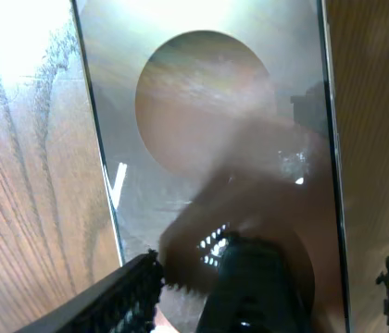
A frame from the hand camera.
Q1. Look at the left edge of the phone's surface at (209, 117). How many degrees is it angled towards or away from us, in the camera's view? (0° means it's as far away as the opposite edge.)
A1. Away by 5 degrees

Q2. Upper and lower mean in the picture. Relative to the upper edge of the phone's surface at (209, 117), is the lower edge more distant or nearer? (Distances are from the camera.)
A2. More distant

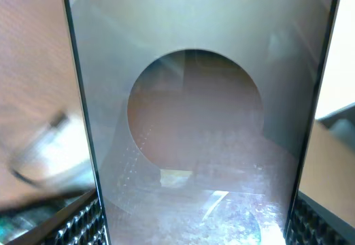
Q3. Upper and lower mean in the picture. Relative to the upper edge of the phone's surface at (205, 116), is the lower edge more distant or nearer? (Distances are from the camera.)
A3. More distant

